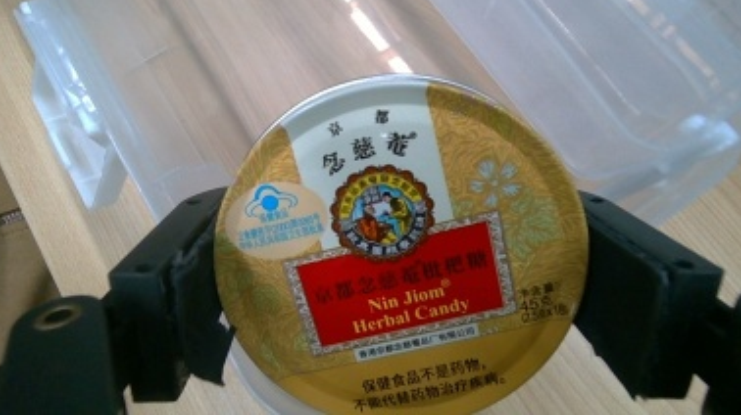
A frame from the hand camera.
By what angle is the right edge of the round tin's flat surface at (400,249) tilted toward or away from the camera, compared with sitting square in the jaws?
1° toward.

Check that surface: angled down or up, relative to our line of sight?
Down.

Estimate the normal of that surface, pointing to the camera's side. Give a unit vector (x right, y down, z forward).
x=0.02, y=0.29, z=-0.96

